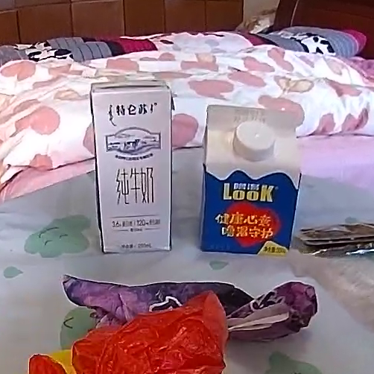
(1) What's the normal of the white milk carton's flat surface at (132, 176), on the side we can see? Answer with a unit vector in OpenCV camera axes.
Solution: [0.18, 0.39, -0.90]
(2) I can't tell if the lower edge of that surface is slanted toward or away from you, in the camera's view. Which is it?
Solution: away from me
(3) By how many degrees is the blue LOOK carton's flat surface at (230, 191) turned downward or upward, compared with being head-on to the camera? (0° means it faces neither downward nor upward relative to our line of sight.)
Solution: downward by 23°
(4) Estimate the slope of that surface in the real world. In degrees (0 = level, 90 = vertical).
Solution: 89°
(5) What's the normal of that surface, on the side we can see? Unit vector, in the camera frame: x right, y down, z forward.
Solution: [0.02, 0.38, -0.92]
